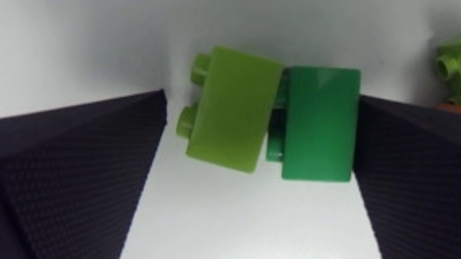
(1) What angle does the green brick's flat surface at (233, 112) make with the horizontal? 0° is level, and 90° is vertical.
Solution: 2°
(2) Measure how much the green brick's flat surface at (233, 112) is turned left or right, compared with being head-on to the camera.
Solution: 3° left
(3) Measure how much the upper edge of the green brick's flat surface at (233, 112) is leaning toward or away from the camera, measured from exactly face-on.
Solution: 5° toward
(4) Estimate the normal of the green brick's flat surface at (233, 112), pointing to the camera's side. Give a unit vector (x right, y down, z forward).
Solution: [-0.07, 0.14, -0.99]
